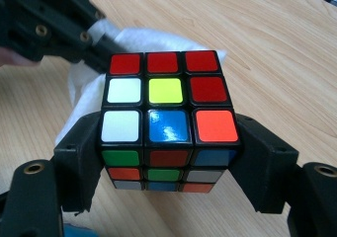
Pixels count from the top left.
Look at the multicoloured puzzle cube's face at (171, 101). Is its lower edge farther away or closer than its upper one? Closer.
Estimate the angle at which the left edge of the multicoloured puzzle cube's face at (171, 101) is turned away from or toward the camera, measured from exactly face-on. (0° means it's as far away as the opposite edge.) Toward the camera by 5 degrees.
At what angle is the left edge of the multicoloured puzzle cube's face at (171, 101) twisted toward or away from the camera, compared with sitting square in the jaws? Away from the camera by 3 degrees.
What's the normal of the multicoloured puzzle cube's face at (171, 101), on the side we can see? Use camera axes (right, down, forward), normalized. [0.06, -0.57, -0.82]
